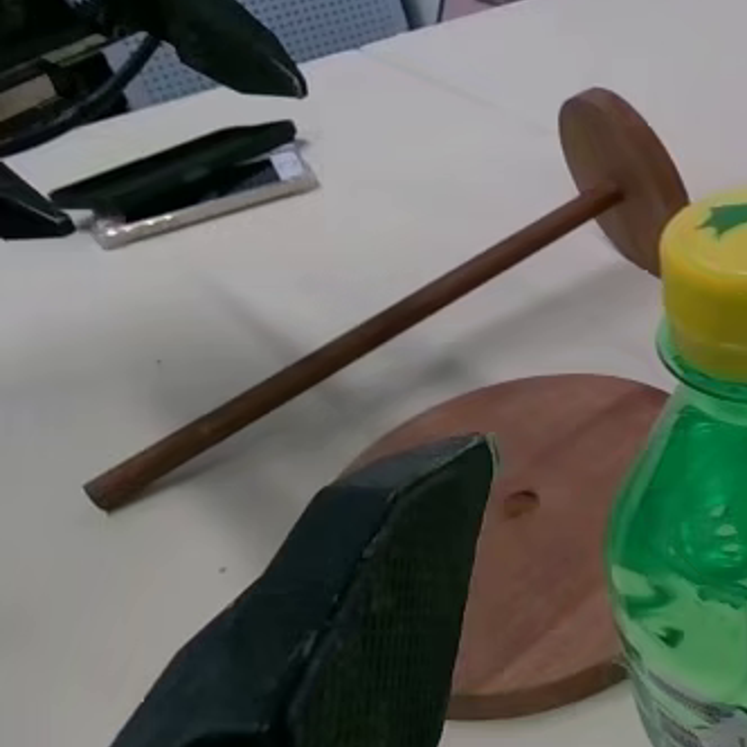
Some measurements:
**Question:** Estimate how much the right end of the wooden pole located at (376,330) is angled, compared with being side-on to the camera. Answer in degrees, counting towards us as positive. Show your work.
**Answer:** Ends: right (618,186); left (92,501)
Axis, left to right (right, down, forward): x=0.84, y=-0.55, z=0.04
Result: -4

